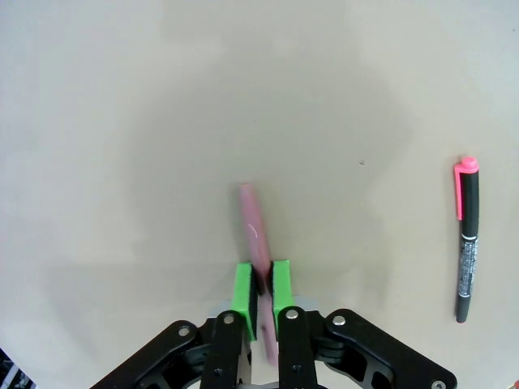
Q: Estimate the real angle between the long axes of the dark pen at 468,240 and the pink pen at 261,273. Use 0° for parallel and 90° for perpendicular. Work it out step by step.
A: Ends: lower 461,323; upper 465,158
Axis, upper to lower (right, down, forward): (0.36, 0.86, 0.36)
Other ends: upper 249,182; lower 274,364
Other axis, lower to upper: (-0.11, -0.93, -0.36)
Result: 15°.
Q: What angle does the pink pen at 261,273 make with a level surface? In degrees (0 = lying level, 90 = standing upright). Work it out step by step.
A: Ends: upper 249,182; lower 274,364
Axis, lower to upper (right, down, forward): (-0.11, -0.93, -0.36)
Up: (-0.01, 0.39, -0.92)
Result: 2°.
